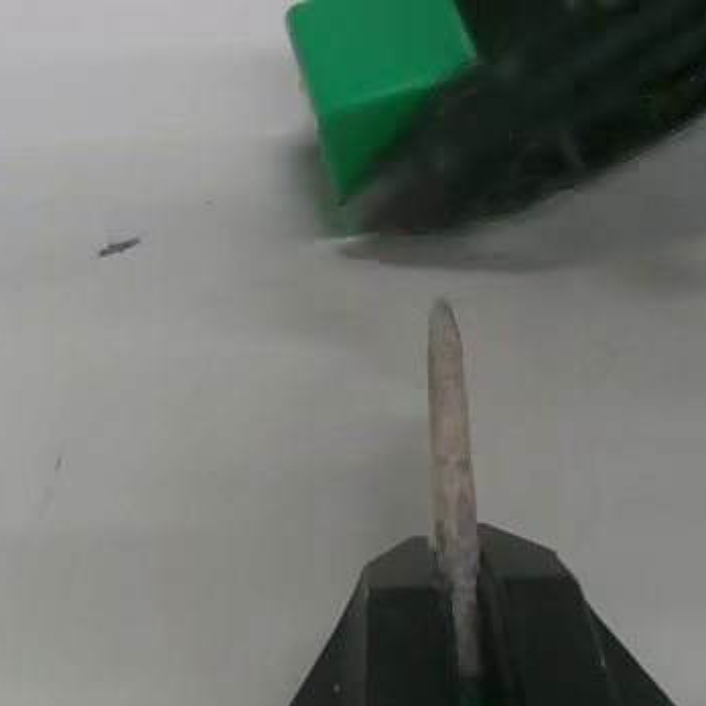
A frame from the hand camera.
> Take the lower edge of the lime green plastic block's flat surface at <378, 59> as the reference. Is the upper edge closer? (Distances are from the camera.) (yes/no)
No
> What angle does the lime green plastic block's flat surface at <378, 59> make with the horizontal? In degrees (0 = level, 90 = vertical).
7°
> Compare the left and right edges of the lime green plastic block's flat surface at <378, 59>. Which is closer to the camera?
Right
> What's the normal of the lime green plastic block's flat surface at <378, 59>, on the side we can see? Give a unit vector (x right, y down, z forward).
(-0.14, -0.54, -0.83)
